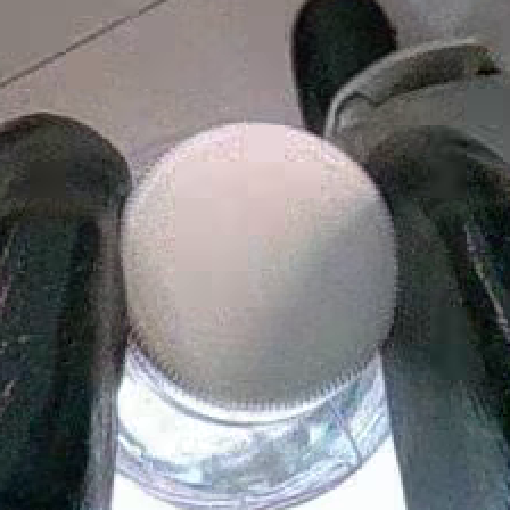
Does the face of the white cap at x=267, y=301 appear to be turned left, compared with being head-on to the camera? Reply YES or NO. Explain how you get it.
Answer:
Normal (right, down, forward): x=0.17, y=-0.07, z=-0.98
Result: NO
